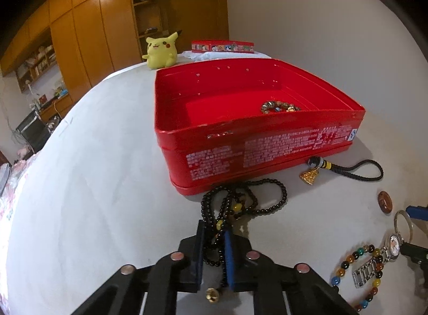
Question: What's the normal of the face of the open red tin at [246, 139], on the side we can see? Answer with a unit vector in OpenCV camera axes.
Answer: x=0.28, y=0.63, z=-0.72

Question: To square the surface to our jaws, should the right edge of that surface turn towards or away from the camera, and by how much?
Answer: turn it 16 degrees towards the camera

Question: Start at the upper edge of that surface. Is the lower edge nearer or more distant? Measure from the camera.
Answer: more distant

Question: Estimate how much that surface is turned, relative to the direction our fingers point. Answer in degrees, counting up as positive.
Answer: -34

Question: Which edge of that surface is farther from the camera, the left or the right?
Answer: right

